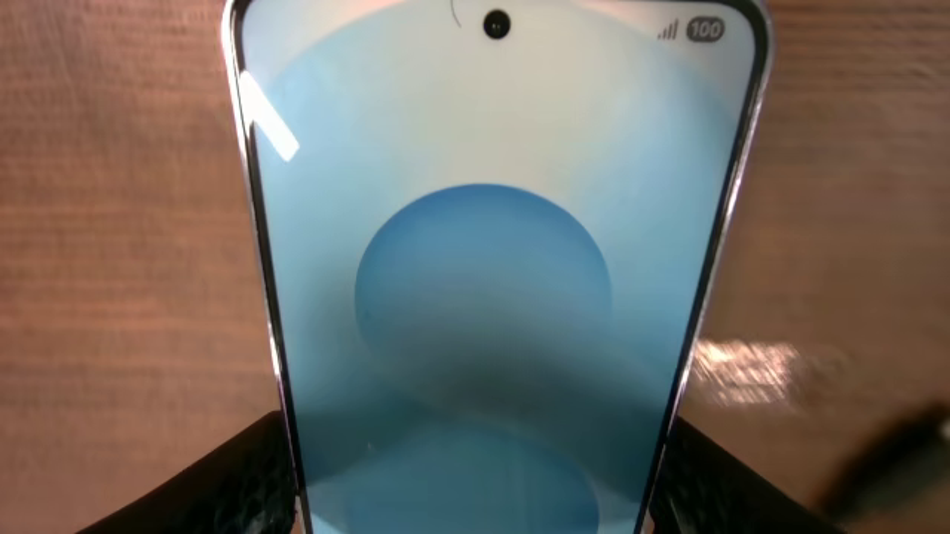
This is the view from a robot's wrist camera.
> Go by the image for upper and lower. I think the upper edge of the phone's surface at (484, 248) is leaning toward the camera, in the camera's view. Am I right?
Yes
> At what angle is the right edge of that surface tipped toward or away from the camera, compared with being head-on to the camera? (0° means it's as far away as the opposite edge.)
3 degrees away from the camera
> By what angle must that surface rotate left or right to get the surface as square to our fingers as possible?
Turn it 2 degrees left
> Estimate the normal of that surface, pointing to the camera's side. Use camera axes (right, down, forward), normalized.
x=0.03, y=0.34, z=-0.94
